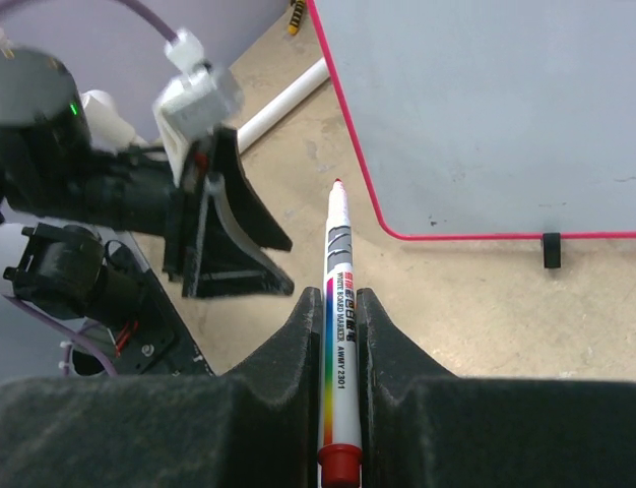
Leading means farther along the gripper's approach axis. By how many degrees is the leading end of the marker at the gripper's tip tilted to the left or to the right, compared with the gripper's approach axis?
1° to the left
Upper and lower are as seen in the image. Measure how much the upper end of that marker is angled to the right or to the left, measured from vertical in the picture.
0°
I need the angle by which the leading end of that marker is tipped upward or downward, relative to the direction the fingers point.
14° downward
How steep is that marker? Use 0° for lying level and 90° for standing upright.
26°
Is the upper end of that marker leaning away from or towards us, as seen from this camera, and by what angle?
55° away from us
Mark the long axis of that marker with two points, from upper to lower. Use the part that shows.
x=338, y=180 and x=339, y=487
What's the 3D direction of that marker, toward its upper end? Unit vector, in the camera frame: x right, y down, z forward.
(0.04, -0.53, 0.85)
